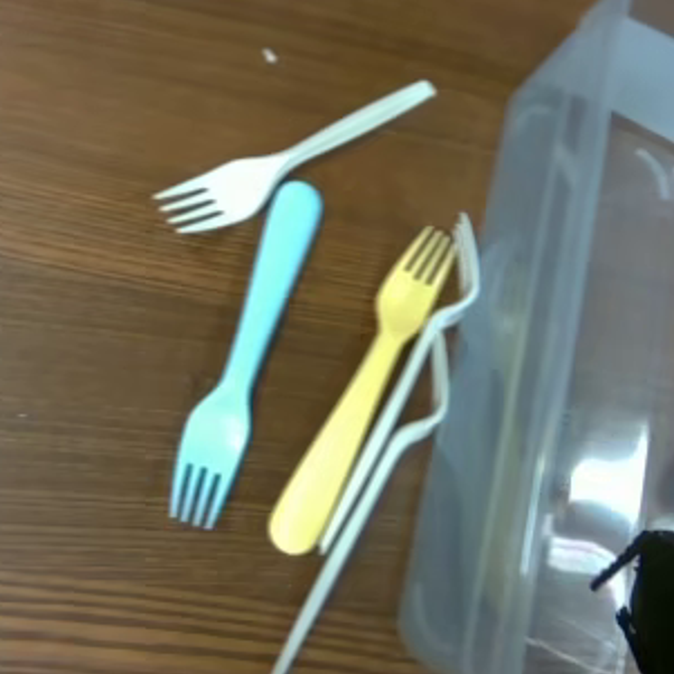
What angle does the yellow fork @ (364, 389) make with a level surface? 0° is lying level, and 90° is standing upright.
1 degree
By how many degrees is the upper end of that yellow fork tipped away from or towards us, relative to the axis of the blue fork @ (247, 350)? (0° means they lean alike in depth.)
Away from us by 5 degrees
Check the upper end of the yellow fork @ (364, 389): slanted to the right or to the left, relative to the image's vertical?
To the right
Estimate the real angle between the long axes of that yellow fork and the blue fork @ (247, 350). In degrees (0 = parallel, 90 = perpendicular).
10 degrees
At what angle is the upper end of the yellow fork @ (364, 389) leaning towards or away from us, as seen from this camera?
Away from us by 20 degrees
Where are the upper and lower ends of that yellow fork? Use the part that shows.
(441, 232) and (283, 551)
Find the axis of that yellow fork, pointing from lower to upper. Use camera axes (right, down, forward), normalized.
(0.43, -0.82, 0.37)
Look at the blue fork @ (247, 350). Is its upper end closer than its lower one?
No
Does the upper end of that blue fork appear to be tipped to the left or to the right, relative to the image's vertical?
To the right
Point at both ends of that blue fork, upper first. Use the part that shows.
(308, 184) and (185, 522)
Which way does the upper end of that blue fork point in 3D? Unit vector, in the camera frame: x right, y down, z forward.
(0.30, -0.91, 0.29)
